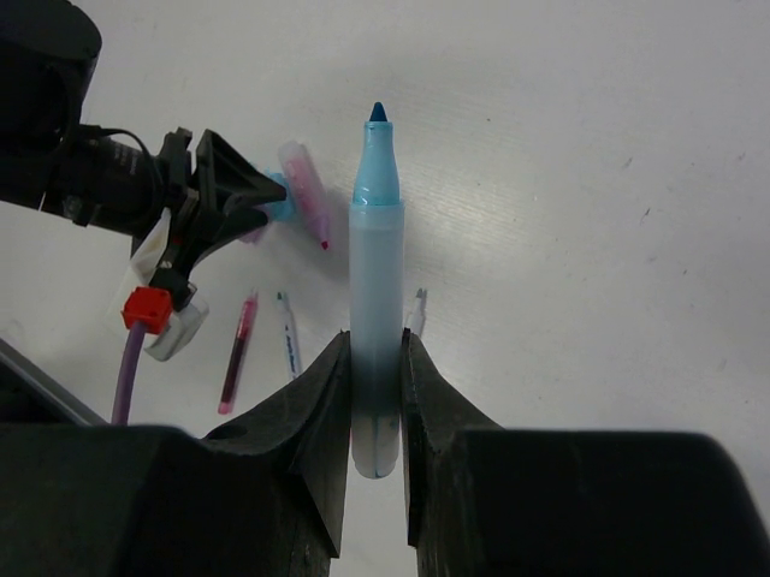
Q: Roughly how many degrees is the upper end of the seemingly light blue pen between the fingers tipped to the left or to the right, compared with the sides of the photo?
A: 0°
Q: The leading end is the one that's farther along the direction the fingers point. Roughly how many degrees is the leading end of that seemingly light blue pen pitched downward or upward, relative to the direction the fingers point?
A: upward by 54°
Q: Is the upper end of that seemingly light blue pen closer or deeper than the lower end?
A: closer
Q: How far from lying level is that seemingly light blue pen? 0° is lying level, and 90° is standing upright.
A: 15°
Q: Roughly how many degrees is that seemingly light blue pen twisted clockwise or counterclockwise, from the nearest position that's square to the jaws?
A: clockwise by 1°
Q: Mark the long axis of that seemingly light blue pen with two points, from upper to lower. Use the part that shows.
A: x=376, y=102 and x=375, y=477
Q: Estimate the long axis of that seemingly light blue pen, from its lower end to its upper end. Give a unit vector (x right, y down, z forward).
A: (0.01, -0.97, -0.25)
